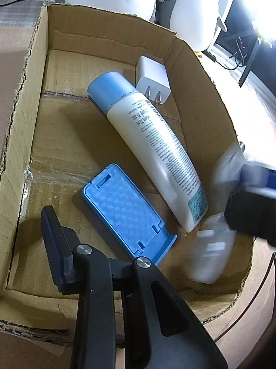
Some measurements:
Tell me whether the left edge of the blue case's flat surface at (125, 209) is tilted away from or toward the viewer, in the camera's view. toward
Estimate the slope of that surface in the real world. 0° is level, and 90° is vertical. 1°
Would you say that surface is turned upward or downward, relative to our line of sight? up
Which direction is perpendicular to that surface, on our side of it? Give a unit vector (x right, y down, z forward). x=0.49, y=-0.32, z=-0.81
